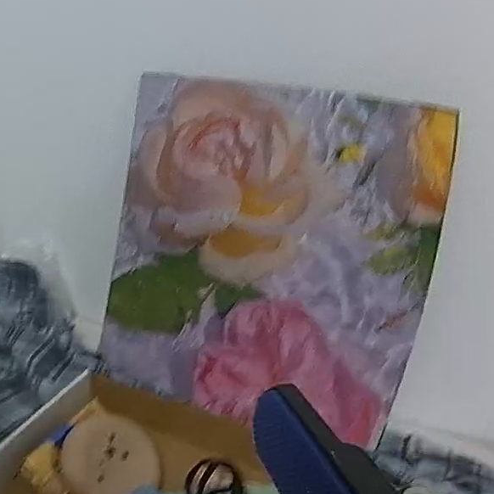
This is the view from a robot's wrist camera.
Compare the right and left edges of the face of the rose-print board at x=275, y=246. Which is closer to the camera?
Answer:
right
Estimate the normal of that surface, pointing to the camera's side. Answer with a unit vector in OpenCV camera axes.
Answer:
x=-0.33, y=0.06, z=-0.94
